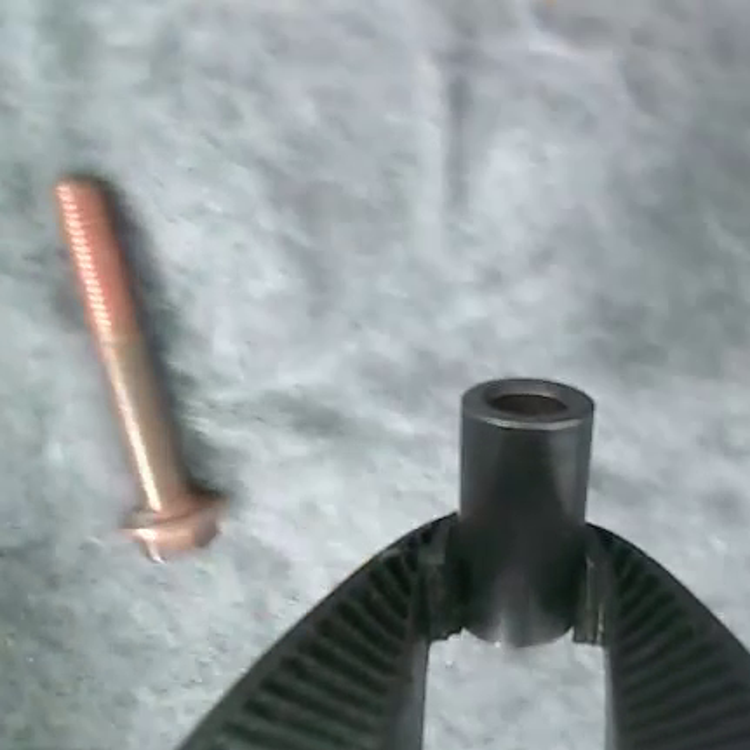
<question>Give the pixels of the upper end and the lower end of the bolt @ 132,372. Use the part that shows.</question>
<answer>75,177 and 185,552</answer>
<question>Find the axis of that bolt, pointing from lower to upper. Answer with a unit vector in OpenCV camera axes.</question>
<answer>(-0.15, -0.94, -0.30)</answer>
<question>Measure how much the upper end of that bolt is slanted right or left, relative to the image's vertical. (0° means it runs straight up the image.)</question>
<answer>Left by 16°</answer>
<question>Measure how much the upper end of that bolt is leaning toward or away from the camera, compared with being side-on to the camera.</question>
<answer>Toward by 15°</answer>
